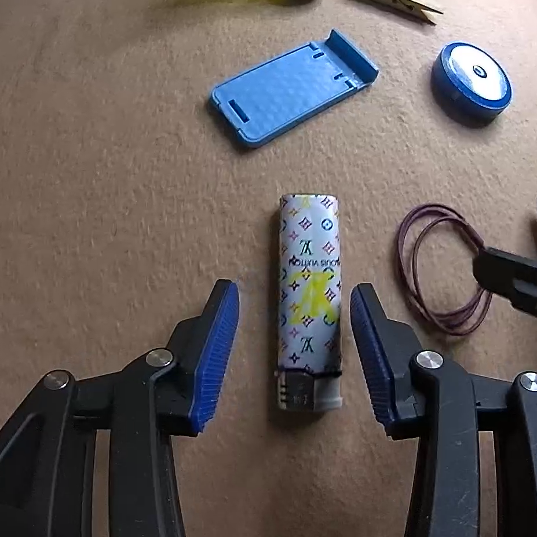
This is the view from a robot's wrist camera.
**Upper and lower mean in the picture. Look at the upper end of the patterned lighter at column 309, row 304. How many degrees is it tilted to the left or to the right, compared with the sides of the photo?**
0°

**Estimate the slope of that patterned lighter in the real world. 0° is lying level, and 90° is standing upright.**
2°

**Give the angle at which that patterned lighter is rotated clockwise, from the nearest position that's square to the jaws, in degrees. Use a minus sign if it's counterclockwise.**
1

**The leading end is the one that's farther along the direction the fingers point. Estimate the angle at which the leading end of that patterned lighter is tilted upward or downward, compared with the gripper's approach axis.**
Up by 56°

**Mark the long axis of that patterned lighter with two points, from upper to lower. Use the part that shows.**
column 309, row 194 and column 307, row 413

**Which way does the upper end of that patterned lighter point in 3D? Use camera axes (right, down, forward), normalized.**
[0.03, -0.99, 0.12]

